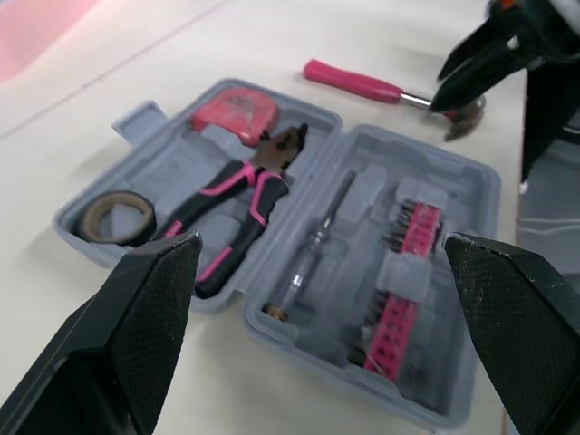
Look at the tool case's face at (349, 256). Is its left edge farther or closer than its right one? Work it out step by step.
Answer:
Normal (right, down, forward): (0.07, -0.63, -0.77)
Result: closer
